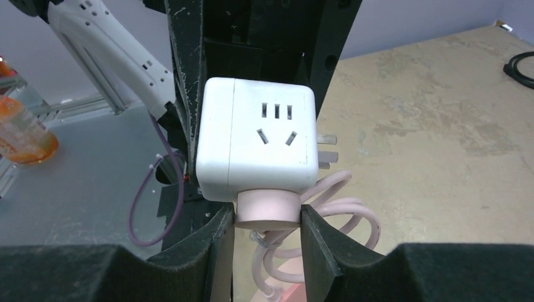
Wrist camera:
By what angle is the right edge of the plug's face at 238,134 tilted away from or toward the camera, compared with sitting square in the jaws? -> 8° away
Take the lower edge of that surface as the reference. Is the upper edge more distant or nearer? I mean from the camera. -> more distant
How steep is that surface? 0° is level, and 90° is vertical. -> 29°
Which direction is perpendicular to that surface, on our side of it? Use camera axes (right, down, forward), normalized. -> (0.13, -0.36, -0.92)
